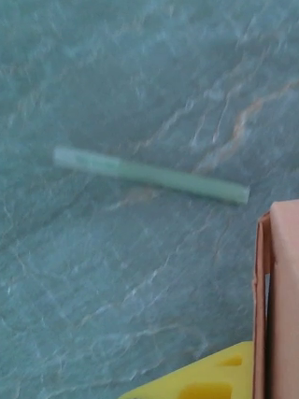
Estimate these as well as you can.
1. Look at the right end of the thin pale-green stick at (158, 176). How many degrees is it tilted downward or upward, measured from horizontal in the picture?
Down by 12°
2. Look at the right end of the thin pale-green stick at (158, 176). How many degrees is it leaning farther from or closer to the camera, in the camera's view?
Closer by 14°
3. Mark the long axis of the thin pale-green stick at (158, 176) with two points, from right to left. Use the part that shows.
(248, 196) and (53, 153)
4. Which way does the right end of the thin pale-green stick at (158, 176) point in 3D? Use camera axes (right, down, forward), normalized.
x=0.95, y=0.20, z=-0.24
